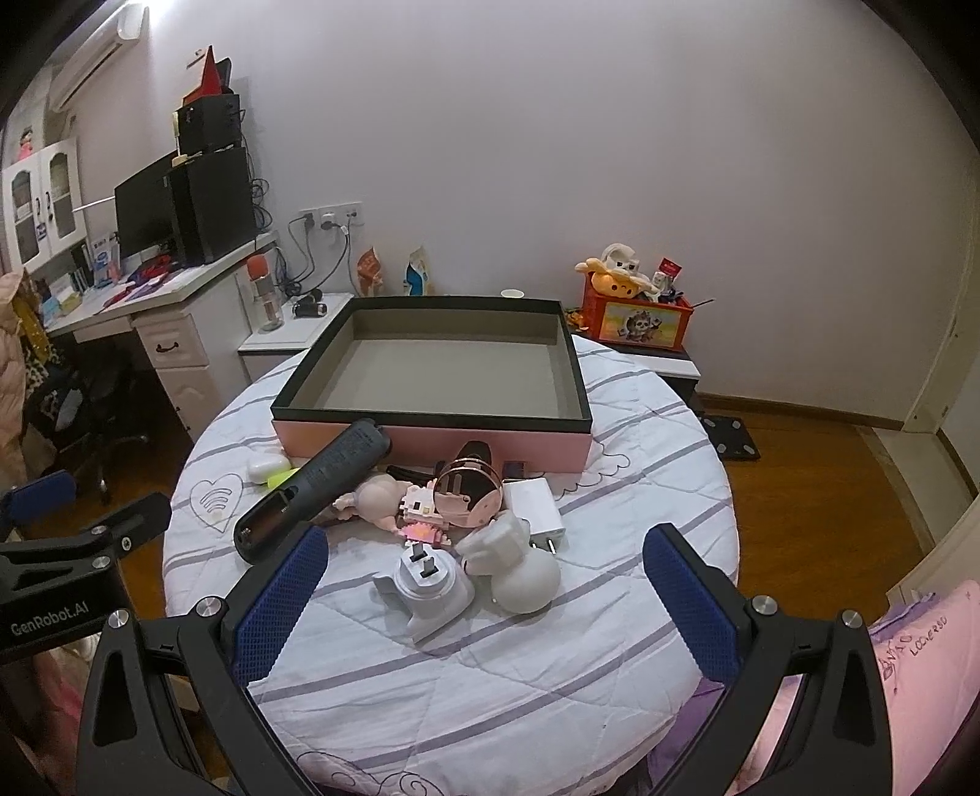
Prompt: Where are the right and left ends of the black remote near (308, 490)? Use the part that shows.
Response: (382, 428) and (238, 552)

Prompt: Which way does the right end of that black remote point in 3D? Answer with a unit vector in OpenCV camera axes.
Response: x=0.68, y=-0.58, z=0.44

